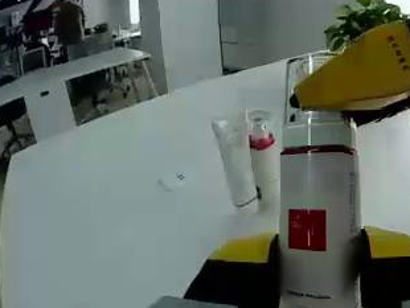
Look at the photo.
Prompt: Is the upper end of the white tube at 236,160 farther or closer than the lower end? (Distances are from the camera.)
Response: closer

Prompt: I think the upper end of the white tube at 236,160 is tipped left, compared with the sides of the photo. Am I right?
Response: yep

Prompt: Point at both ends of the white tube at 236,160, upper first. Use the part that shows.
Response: 229,115 and 246,205

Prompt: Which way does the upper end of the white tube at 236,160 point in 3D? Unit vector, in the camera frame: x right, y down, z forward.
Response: x=-0.19, y=-0.88, z=-0.44

